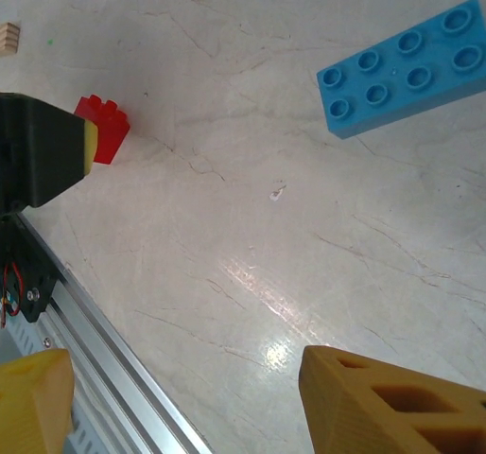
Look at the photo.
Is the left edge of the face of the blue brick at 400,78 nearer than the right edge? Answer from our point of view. No.
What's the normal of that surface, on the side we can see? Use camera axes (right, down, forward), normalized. (-0.51, 0.00, -0.86)
